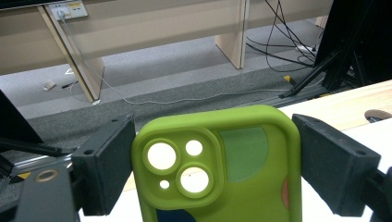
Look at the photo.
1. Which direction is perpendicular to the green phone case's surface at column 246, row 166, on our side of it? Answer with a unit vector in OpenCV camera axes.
(0.00, 0.14, -0.99)
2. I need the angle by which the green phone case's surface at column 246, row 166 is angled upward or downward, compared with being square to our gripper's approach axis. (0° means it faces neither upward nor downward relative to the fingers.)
9° up
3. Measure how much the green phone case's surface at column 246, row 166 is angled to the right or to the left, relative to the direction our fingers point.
0°
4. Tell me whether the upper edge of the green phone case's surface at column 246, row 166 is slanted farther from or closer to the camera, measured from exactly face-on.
Closer
